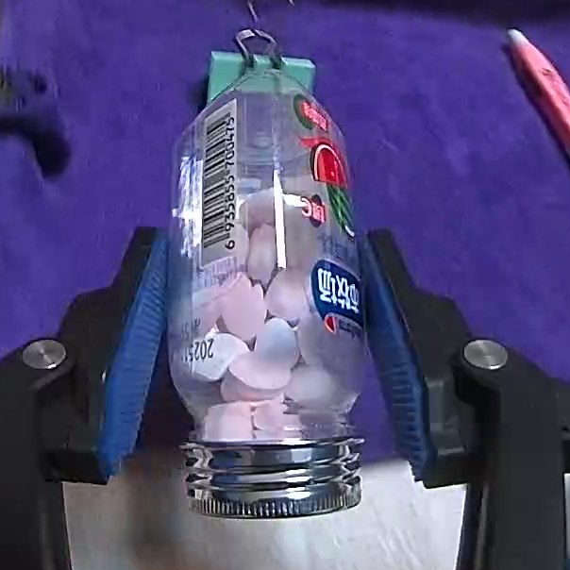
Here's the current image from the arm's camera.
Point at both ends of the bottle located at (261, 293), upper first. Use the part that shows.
(263, 65) and (260, 517)
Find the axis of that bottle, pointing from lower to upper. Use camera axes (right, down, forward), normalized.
[-0.01, -0.99, 0.15]
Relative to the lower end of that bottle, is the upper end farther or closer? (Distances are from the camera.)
Farther
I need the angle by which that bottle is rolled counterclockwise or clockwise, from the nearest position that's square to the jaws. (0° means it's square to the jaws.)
0 degrees
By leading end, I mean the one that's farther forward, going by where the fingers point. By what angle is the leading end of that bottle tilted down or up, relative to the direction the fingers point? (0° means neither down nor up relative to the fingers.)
Up by 48 degrees
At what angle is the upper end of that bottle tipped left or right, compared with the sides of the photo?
0 degrees
